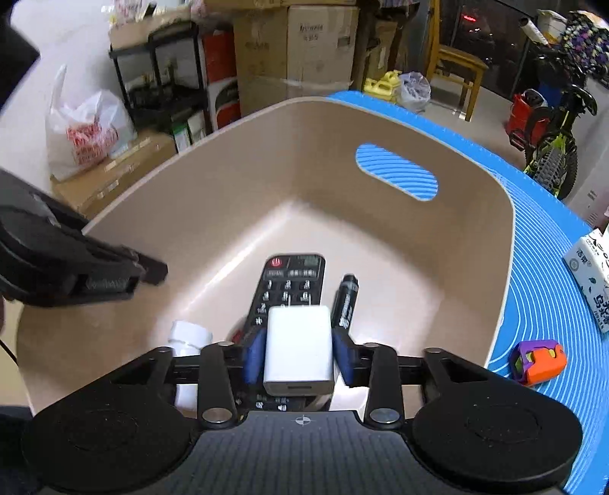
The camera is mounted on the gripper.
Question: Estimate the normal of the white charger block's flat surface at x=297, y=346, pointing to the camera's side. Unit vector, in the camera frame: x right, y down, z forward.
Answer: [-0.05, -0.75, -0.66]

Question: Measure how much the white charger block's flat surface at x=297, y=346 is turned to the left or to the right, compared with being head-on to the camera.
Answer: Left by 5 deg.

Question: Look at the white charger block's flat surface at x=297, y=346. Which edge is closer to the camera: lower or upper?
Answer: Lower.

